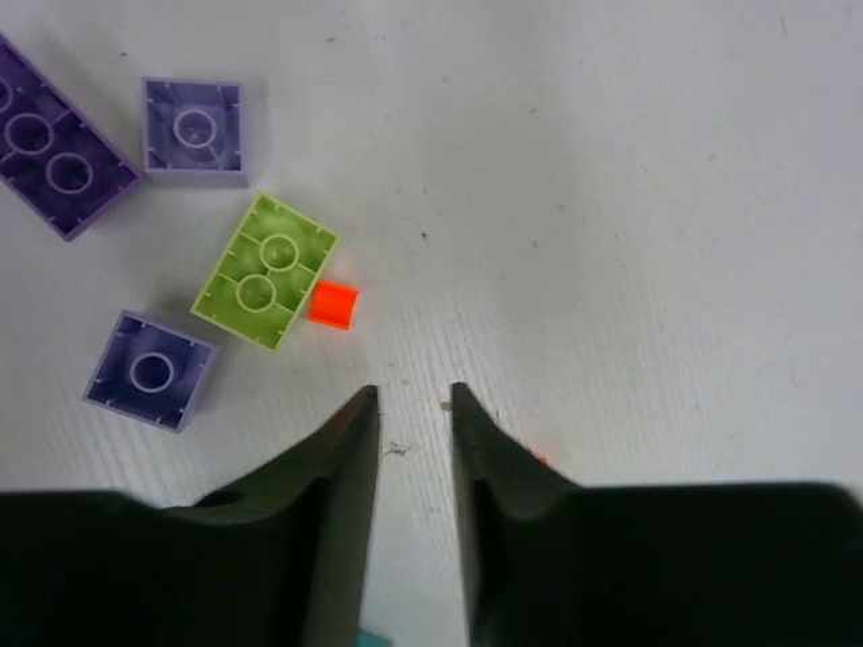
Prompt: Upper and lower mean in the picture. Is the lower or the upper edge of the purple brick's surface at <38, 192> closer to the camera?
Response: lower

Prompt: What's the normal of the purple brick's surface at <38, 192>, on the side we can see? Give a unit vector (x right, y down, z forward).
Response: [0.26, -0.09, -0.96]

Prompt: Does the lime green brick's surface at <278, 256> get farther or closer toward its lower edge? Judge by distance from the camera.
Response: closer

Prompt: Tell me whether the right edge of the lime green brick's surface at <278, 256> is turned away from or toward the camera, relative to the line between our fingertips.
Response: away

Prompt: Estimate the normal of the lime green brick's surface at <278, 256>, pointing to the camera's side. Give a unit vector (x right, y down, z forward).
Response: [0.28, -0.07, -0.96]

